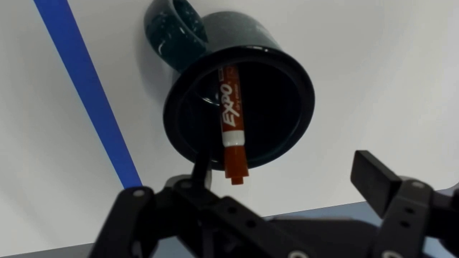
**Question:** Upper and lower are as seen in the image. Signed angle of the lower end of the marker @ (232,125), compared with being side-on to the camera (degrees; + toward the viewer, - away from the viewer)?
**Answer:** 7

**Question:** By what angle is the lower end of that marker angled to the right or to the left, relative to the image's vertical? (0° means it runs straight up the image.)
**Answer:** To the right by 4°

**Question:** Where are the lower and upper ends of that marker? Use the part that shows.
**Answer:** (236,184) and (229,65)

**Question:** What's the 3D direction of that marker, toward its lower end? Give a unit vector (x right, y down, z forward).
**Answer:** (0.06, 0.99, -0.10)

